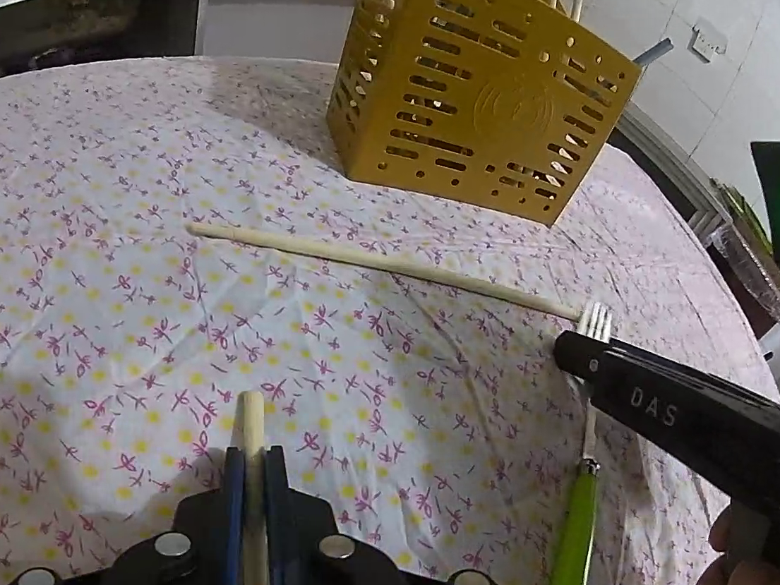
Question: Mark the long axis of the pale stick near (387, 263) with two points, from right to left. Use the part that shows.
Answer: (580, 317) and (187, 226)

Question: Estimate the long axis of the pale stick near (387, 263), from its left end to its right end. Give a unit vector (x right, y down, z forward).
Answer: x=0.92, y=0.18, z=0.36

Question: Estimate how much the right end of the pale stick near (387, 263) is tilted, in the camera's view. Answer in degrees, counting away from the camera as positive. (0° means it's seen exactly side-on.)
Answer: 25

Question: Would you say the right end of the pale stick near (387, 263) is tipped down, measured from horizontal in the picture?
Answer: yes

